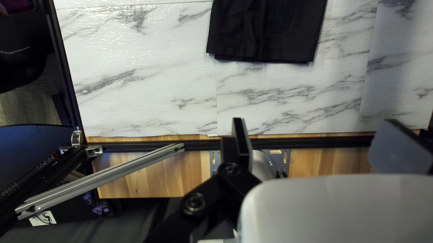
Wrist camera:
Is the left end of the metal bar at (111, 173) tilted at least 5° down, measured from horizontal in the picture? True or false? True.
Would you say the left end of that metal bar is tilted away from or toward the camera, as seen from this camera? Toward.
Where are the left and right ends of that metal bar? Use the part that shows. (15, 212) and (183, 144)
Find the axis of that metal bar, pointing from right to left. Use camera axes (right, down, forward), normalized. (-0.74, 0.27, -0.61)
